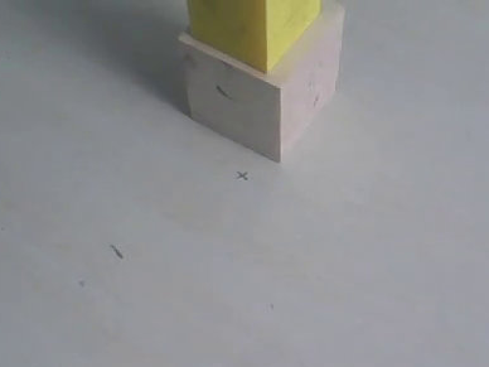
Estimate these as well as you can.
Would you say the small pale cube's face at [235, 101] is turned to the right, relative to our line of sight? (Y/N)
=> N
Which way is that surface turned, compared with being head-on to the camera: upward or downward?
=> down
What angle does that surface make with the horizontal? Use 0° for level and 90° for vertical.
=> 89°
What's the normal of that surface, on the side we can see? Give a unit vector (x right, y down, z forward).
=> x=-0.55, y=0.70, z=-0.45
